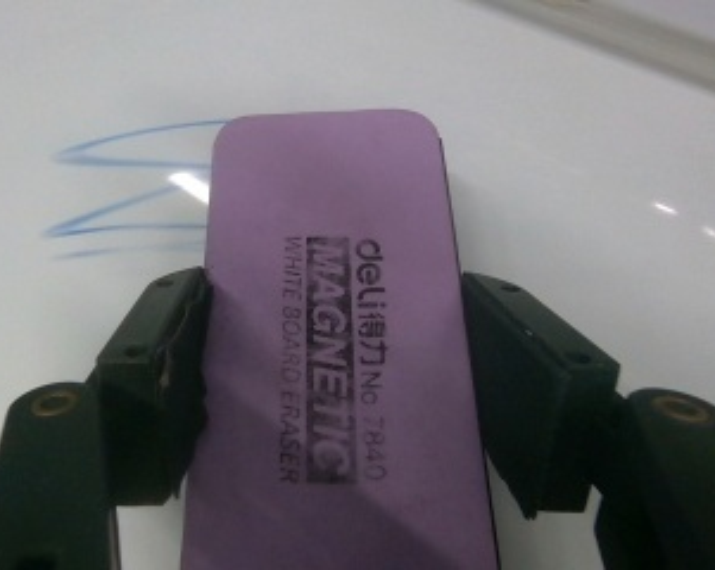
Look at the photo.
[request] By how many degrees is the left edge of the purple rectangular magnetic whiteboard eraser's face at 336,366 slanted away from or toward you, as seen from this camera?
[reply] 1° toward me
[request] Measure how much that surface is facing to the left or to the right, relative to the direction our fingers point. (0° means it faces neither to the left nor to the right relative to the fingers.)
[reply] 7° to the left
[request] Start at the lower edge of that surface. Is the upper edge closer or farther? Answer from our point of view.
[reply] farther
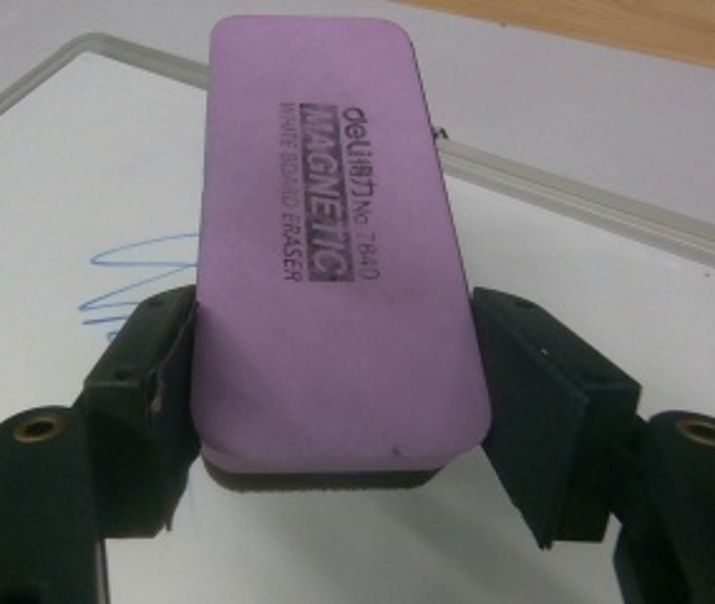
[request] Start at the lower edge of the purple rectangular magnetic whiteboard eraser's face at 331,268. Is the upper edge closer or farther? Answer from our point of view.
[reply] farther
